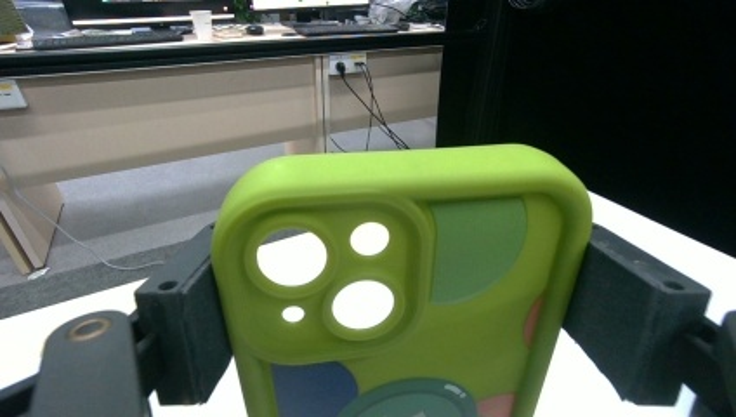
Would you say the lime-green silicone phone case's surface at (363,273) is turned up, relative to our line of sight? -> No
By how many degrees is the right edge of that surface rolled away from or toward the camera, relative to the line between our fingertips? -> 7 degrees away
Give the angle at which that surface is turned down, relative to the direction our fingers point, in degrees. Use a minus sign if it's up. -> 6
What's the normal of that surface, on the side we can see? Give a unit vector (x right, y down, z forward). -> x=0.13, y=0.39, z=-0.91
